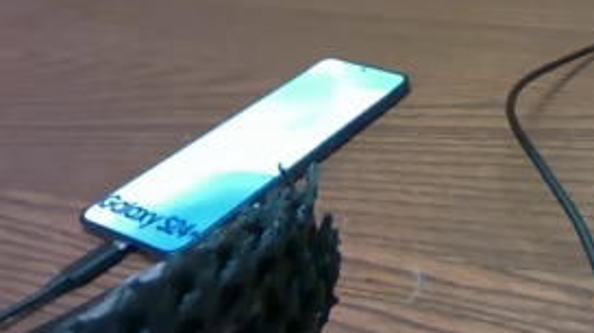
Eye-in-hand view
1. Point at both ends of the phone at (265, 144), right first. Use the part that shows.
(396, 61) and (100, 248)
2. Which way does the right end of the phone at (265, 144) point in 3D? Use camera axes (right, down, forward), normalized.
x=0.75, y=-0.54, z=0.37
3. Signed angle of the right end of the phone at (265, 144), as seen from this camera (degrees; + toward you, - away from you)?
-22
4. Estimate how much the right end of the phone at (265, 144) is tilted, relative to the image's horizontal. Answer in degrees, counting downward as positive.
-32
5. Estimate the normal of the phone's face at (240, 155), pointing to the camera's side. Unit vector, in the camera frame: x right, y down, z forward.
x=-0.29, y=-0.78, z=-0.56
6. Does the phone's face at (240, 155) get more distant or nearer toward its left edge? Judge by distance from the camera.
More distant
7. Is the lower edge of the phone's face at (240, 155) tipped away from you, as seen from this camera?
No
